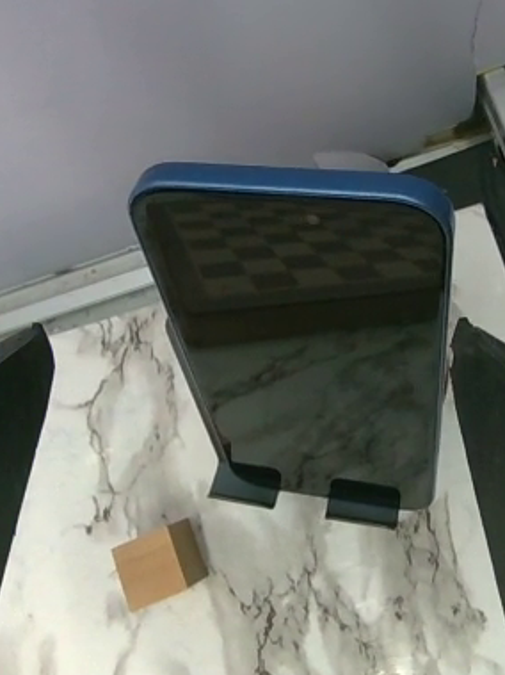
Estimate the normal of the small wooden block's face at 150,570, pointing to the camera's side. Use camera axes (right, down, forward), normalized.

[-0.22, -0.10, -0.97]

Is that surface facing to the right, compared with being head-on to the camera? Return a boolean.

False

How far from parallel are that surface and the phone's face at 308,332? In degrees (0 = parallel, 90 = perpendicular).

62 degrees

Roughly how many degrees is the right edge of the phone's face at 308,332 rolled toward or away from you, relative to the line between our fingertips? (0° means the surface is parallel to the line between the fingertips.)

Toward by 10 degrees

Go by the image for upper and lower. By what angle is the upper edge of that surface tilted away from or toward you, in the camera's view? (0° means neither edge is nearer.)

Toward by 56 degrees

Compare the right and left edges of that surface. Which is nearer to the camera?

Right

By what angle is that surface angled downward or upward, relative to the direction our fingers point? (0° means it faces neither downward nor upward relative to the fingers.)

0 degrees

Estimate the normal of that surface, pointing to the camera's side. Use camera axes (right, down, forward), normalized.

[-0.18, 0.82, -0.53]

